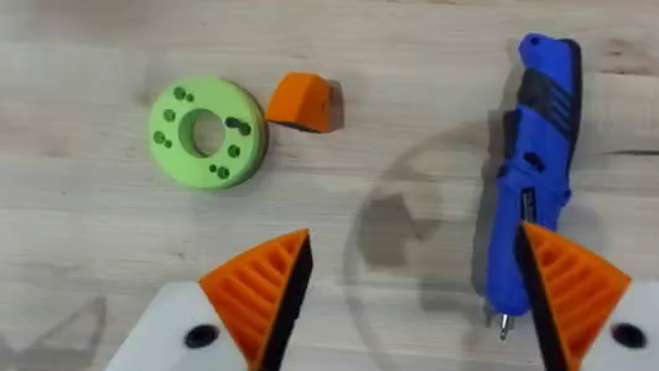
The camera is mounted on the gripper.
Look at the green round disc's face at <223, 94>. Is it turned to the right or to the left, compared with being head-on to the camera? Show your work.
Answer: Normal (right, down, forward): x=-0.22, y=0.04, z=-0.98
Result: Left.
